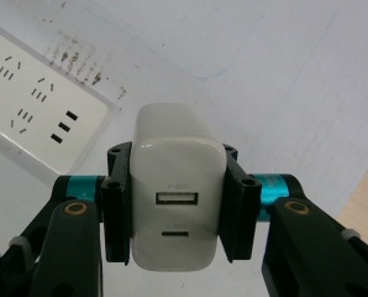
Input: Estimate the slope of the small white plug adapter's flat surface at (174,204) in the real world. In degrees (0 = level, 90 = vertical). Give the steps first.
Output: Normal (right, down, forward): (0.17, 0.31, -0.93)
Up: (0.15, -0.03, -0.99)
Result: 20 degrees
